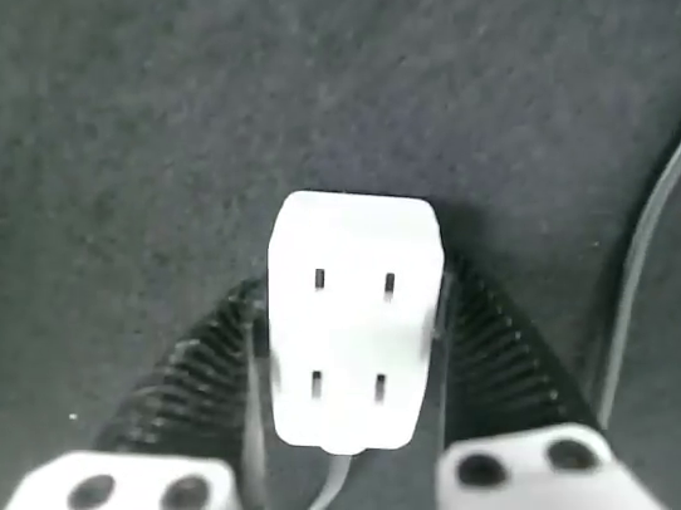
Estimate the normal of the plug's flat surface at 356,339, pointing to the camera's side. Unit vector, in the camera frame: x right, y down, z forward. (-0.08, 0.56, -0.83)
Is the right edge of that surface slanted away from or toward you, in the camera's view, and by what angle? toward by 5 degrees
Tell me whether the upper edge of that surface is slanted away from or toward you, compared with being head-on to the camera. toward
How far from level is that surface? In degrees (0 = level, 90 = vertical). 2 degrees
